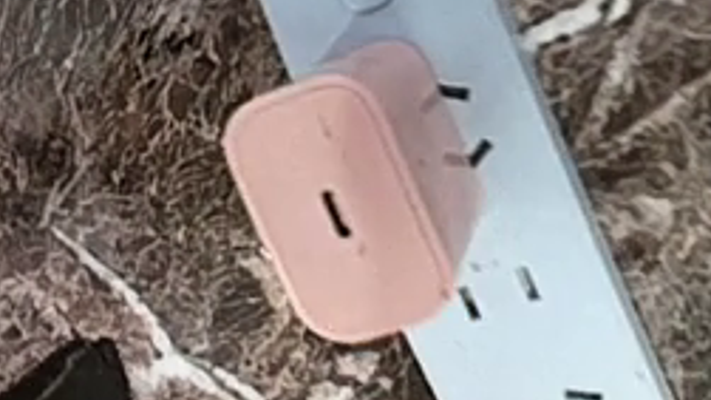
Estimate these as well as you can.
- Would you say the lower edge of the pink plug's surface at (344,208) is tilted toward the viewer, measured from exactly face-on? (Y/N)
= N
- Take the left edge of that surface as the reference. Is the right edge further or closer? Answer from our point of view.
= closer
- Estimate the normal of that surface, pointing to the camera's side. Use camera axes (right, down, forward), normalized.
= (-0.20, 0.28, -0.94)
